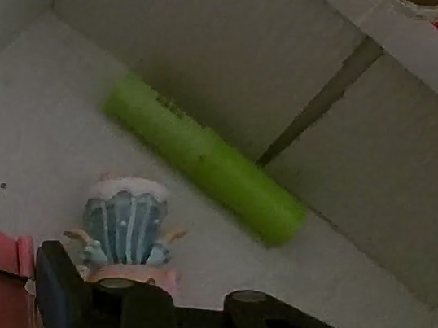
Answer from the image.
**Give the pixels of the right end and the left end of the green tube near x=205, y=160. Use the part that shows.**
x=292, y=234 and x=114, y=87

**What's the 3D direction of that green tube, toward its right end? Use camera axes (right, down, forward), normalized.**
[0.78, 0.63, 0.05]

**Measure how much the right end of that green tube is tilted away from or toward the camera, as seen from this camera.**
Away by 2°

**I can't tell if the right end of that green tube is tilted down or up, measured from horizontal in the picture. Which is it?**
Down

